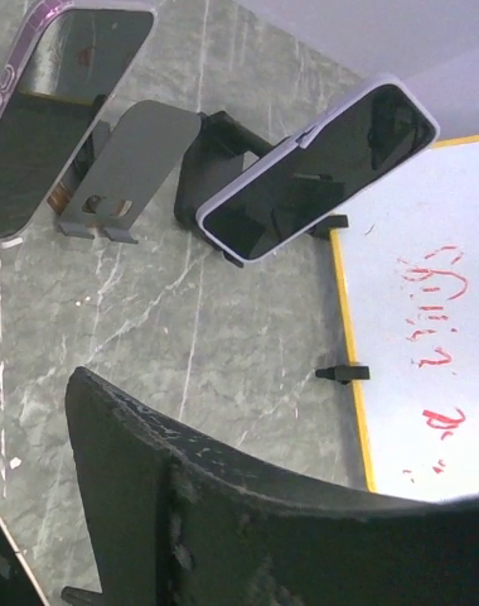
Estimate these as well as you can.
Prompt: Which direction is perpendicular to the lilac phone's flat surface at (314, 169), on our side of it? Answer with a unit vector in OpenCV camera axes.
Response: [0.25, 0.68, -0.69]

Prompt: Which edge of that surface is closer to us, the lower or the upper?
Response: The upper edge

